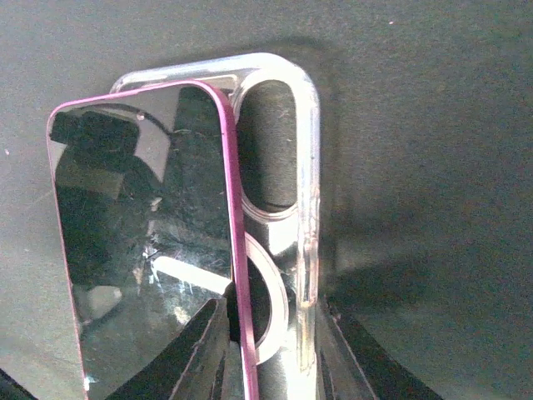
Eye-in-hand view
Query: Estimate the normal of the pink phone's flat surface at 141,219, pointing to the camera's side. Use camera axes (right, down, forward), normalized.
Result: [-0.39, 0.13, -0.91]
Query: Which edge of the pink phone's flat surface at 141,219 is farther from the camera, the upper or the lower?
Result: the lower edge
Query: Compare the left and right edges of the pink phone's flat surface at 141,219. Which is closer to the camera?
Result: the right edge
